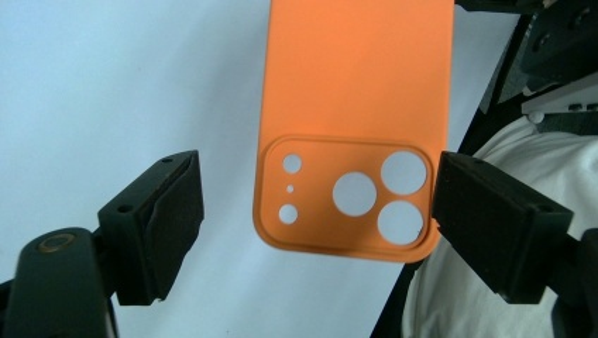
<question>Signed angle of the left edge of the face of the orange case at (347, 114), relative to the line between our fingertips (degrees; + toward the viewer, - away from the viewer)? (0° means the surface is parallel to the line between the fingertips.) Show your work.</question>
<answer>Normal (right, down, forward): x=-0.09, y=-0.06, z=-0.99
Line between the fingertips: x=1.00, y=0.00, z=0.00
Result: -5</answer>
